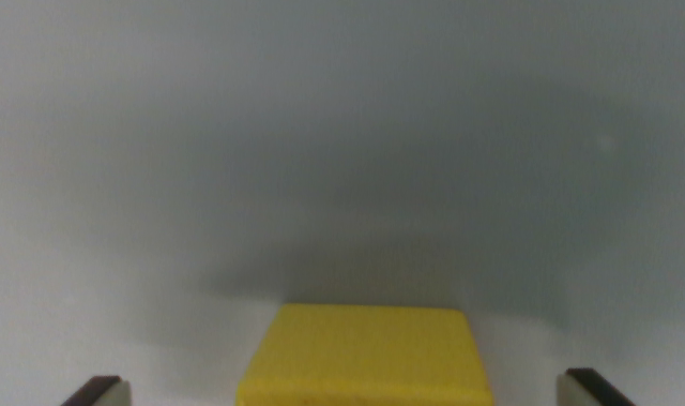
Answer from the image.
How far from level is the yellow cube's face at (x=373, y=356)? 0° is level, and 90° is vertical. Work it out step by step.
Normal (right, down, forward): [0.04, -0.99, -0.17]
Up: [-0.07, 0.17, -0.98]
Result: 90 degrees

